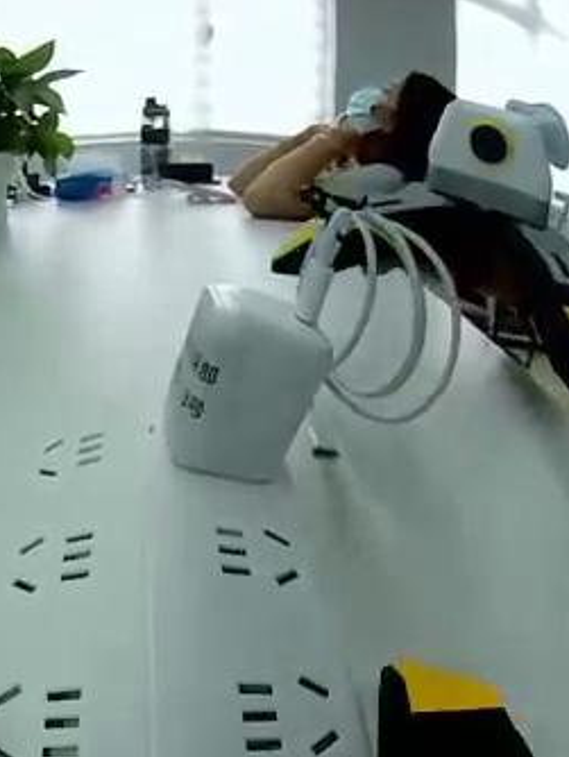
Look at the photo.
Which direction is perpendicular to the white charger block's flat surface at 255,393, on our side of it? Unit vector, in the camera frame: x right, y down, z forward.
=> x=0.11, y=0.39, z=-0.91
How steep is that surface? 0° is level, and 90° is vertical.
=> 84 degrees
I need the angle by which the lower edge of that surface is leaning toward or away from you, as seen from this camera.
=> 25 degrees away
